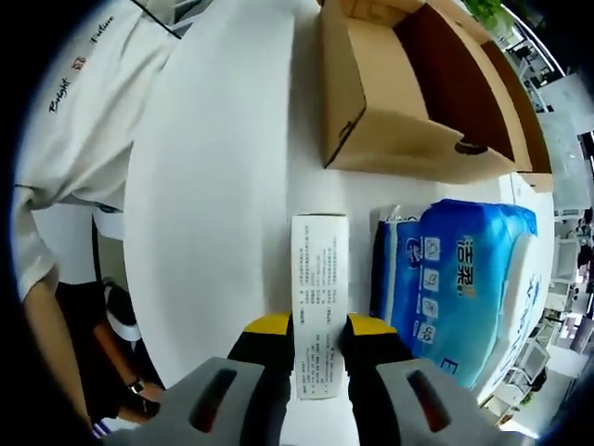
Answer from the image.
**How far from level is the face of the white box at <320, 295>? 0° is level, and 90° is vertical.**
10°

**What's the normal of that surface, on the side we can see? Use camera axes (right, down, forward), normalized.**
[-0.03, -0.18, -0.98]

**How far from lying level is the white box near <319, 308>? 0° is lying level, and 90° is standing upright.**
8°

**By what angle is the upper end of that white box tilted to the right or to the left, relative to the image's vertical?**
right by 1°

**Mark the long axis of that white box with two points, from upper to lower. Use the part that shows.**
<319, 214> and <317, 399>

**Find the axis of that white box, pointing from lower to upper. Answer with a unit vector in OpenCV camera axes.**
[0.02, -0.98, 0.18]

